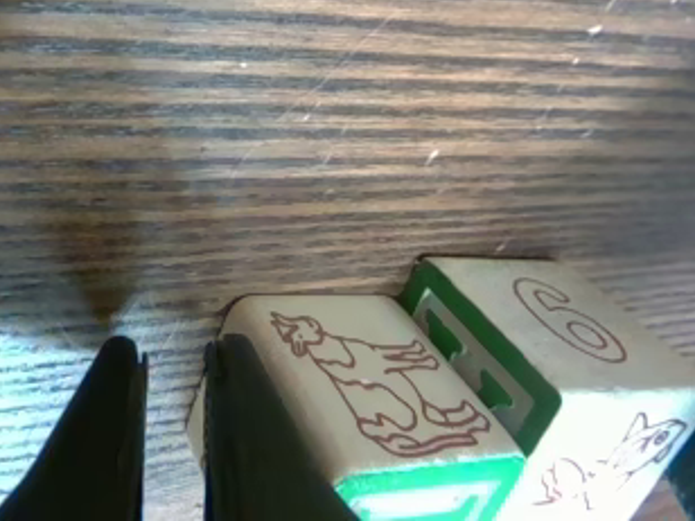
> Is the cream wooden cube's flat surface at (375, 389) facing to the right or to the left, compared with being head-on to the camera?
right
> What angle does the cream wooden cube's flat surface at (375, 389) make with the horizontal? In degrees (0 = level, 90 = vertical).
89 deg
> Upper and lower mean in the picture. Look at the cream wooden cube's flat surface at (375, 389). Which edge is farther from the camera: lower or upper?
upper
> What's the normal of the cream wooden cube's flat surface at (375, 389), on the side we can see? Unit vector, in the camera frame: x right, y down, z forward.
(0.30, -0.82, -0.49)
